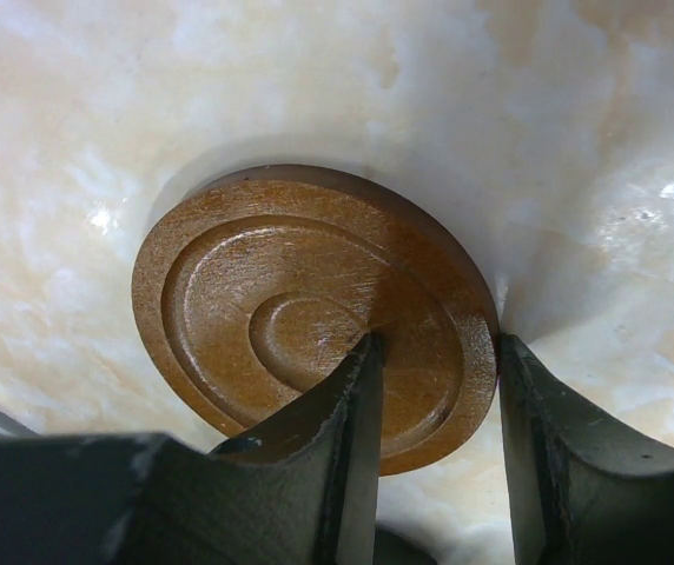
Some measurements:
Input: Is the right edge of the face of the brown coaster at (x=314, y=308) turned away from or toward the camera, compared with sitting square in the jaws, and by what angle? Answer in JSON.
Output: {"direction": "toward", "degrees": 9}
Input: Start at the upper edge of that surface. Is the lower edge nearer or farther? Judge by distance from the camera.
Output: farther
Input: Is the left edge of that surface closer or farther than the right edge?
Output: farther
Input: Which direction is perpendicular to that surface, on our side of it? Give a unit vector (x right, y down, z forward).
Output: [-0.32, 0.54, -0.78]
